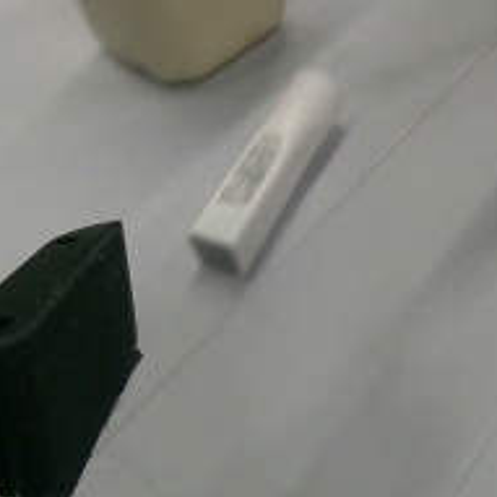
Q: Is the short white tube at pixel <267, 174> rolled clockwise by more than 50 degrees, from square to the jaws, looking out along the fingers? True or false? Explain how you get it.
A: Ends: upper <329, 78>; lower <209, 264>
Axis, lower to upper (right, down, forward): (0.47, -0.76, 0.44)
Fingers: (0.08, -0.19, 0.98)
Result: false
